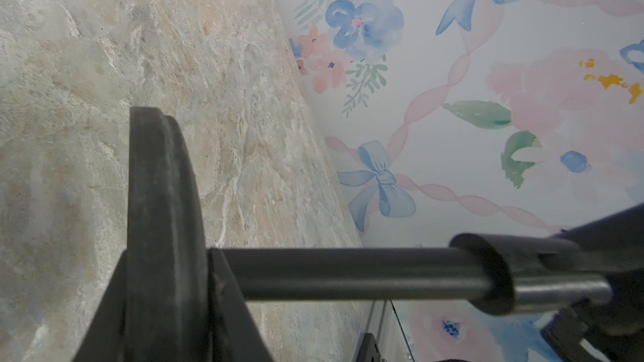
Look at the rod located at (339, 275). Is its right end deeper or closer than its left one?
deeper
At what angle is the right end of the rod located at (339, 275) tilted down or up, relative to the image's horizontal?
0°
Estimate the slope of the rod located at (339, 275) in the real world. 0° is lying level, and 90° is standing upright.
47°
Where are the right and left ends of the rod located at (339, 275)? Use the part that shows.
(489, 274) and (223, 275)
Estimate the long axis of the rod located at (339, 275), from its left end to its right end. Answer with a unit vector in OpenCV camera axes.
[0.91, -0.05, 0.42]
